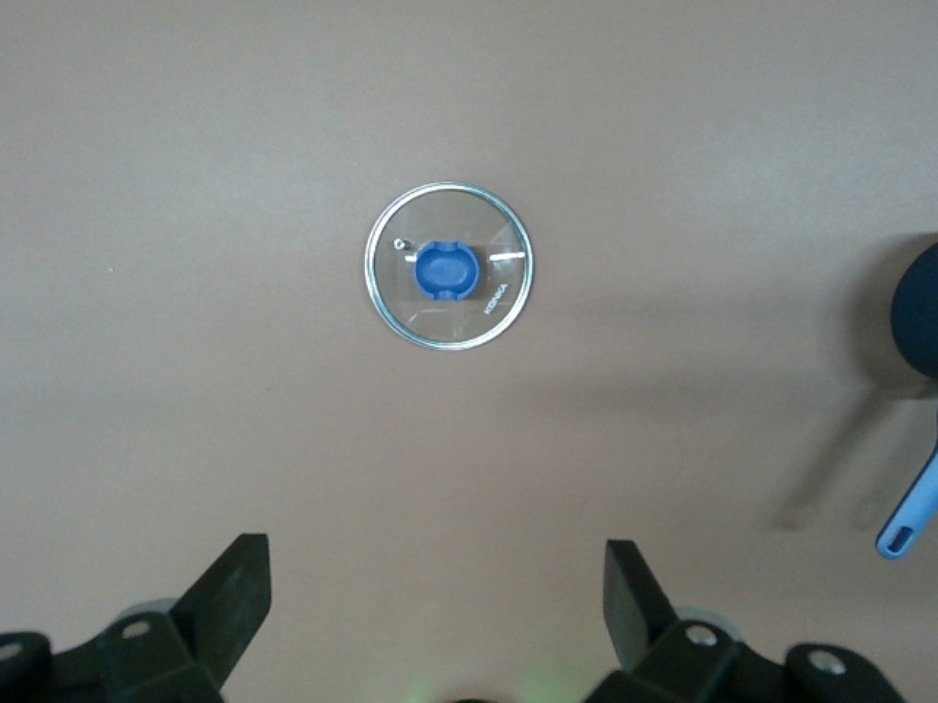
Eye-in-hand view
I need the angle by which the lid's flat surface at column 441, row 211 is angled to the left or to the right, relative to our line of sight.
To the left by 5°
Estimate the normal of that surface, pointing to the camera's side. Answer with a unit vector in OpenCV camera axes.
[-0.03, 0.19, -0.98]
